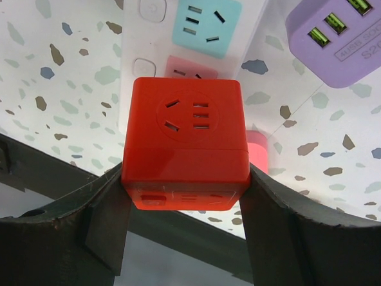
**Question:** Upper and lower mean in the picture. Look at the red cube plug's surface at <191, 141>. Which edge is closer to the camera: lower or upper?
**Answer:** lower

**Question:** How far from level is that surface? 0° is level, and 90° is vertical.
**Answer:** 69 degrees

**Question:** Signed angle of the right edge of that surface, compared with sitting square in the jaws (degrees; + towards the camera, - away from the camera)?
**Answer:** -1

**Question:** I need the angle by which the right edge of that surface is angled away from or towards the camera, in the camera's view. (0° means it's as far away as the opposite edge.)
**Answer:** away by 2 degrees

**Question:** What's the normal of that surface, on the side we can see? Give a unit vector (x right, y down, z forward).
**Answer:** [0.02, -0.40, -0.91]

